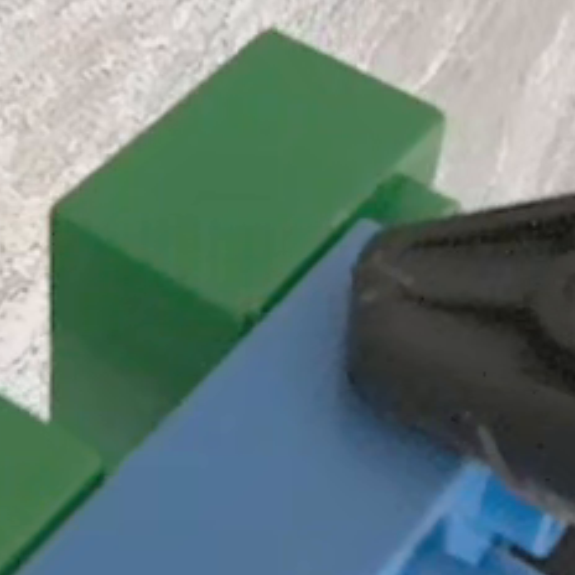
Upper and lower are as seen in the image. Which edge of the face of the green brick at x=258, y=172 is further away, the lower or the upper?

upper

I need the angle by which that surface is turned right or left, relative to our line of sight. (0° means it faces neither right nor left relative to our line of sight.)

right by 6 degrees

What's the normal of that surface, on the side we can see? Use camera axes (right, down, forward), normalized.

x=0.08, y=-0.71, z=-0.70

